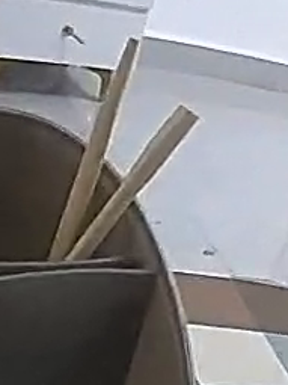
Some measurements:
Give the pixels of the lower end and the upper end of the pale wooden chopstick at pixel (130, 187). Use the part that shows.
(71, 265) and (190, 110)
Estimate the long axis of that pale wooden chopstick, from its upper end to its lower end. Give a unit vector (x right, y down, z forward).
x=-0.60, y=0.79, z=0.09
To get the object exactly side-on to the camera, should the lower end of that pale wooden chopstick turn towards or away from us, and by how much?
Turn it 5 degrees towards us.
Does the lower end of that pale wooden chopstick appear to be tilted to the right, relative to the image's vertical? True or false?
False.
